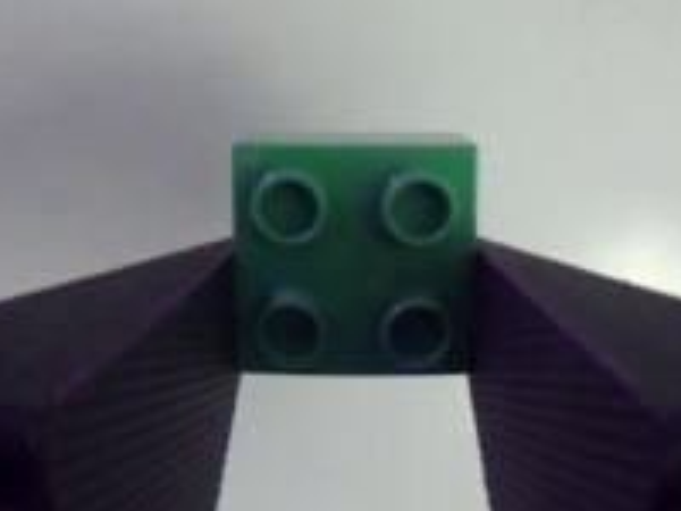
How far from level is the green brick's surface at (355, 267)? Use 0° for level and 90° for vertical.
7°
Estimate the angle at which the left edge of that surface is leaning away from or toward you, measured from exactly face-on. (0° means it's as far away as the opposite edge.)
away from me by 2°
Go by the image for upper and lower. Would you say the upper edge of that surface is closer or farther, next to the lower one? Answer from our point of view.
closer
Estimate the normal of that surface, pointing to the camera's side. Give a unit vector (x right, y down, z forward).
(-0.05, 0.18, -0.98)
